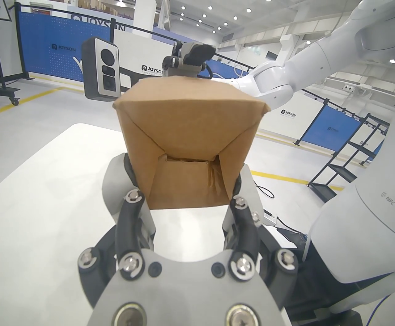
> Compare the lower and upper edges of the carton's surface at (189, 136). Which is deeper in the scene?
Lower
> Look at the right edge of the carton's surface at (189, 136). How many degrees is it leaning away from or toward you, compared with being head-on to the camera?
3° away
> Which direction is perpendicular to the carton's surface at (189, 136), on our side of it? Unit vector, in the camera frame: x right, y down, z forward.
[0.09, 0.66, -0.75]
